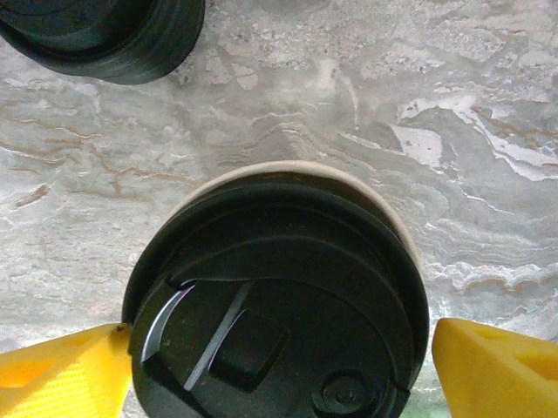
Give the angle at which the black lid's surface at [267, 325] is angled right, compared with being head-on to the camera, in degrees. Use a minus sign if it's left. -4
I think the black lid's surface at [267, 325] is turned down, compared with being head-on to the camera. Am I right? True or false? true
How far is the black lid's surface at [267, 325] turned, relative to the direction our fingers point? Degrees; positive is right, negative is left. -1
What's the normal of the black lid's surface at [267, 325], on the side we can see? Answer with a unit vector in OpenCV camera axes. x=-0.02, y=0.23, z=-0.97
